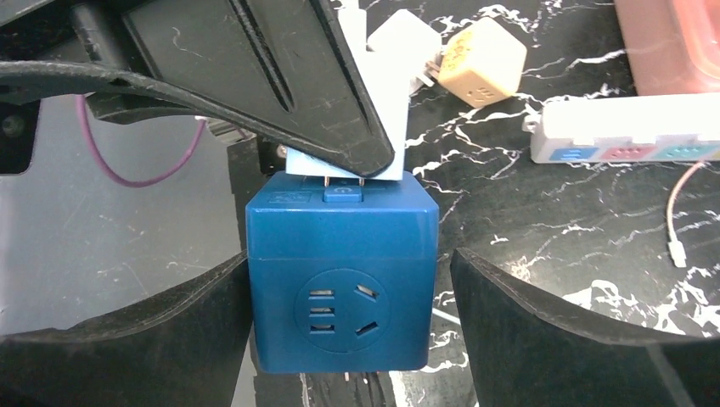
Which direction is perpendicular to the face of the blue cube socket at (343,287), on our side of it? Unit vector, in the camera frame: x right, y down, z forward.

x=0.05, y=0.21, z=-0.98

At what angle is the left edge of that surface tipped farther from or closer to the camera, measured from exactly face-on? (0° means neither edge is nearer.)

0°

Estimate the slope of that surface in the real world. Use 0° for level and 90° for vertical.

32°

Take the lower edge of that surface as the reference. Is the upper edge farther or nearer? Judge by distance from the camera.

nearer

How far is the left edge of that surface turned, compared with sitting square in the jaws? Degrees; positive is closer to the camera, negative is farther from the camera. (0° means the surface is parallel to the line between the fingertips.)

2

